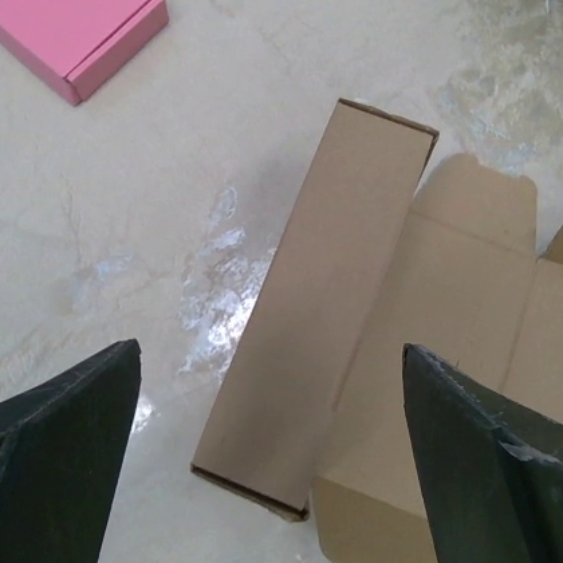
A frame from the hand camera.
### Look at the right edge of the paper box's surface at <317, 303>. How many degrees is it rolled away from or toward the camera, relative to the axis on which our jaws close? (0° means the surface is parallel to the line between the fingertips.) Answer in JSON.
{"direction": "toward", "degrees": 1}

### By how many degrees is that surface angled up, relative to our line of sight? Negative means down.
7

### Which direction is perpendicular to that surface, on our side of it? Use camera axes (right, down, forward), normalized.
[-0.03, -0.17, -0.98]

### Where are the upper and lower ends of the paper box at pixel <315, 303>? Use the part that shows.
<380, 111> and <248, 502>

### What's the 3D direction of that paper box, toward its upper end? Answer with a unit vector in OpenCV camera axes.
[0.33, -0.93, 0.15]

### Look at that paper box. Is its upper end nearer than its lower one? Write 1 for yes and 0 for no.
0

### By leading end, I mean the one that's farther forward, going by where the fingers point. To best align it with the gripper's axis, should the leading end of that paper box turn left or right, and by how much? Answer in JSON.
{"turn": "left", "degrees": 22}

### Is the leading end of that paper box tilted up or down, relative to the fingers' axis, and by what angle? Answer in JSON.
{"direction": "up", "degrees": 31}

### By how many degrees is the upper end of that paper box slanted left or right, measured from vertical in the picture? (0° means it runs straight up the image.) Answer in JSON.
{"direction": "right", "degrees": 19}

